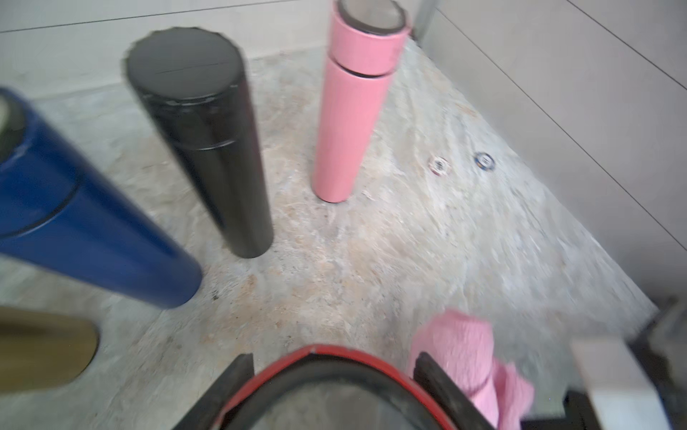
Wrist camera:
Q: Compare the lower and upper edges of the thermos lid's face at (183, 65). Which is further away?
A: Upper.
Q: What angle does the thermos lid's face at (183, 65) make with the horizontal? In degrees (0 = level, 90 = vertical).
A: 0°.
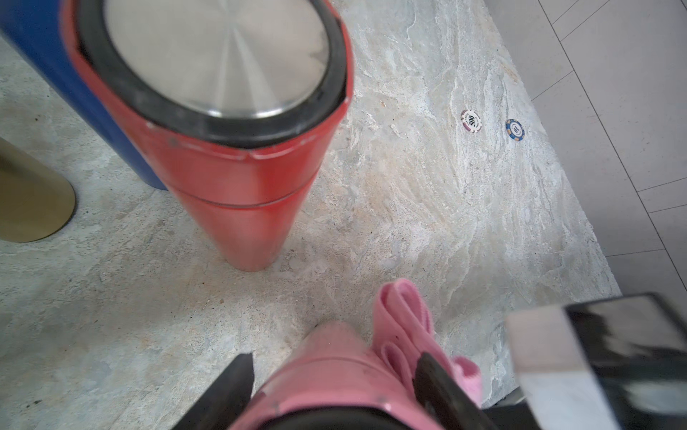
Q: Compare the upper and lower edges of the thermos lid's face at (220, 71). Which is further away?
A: Upper.
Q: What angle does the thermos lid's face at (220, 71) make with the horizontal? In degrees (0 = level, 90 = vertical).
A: 2°.
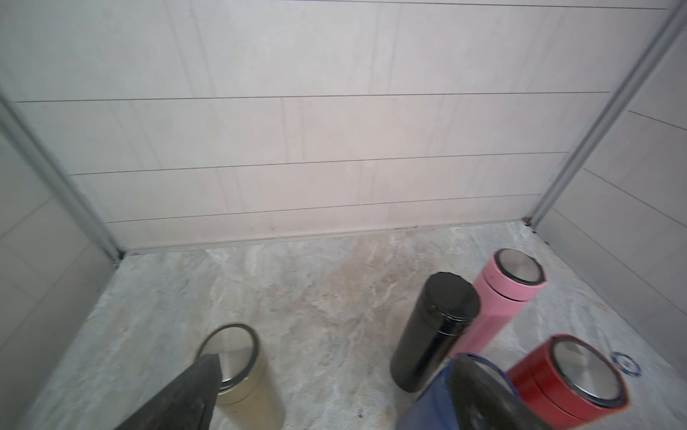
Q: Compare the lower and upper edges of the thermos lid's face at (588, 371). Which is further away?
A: Upper.
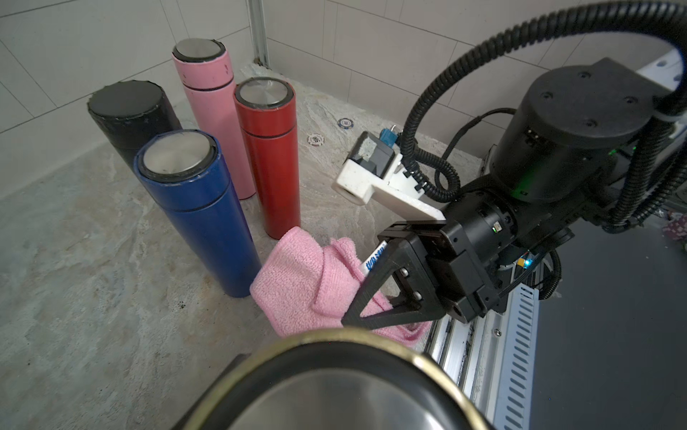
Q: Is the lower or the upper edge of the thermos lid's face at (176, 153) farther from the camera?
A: Upper.
